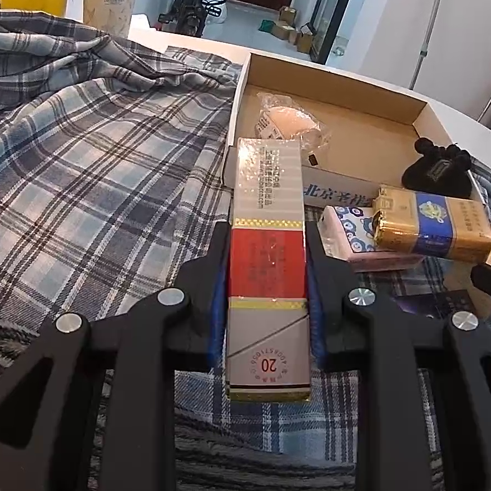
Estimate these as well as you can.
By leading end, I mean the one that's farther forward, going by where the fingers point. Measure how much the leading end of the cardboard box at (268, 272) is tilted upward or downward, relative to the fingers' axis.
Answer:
up by 37°
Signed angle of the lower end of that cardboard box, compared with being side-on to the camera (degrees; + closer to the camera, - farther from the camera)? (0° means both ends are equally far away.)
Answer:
19
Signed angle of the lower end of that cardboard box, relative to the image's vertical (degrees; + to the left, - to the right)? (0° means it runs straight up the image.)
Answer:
0
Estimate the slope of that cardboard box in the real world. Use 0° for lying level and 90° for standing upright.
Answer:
18°
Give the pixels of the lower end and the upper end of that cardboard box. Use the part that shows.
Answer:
(267, 402) and (268, 139)
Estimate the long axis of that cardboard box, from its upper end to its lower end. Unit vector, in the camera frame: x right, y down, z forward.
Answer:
[-0.03, 0.94, -0.35]
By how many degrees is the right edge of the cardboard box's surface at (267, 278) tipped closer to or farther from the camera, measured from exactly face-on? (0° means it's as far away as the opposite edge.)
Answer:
farther by 3°
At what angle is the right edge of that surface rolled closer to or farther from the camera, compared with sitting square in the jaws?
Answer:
farther by 2°
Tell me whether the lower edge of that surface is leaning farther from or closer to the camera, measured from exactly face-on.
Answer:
closer
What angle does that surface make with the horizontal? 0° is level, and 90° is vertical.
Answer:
22°
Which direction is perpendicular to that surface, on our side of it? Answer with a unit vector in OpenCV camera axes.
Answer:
[0.00, -0.35, -0.94]
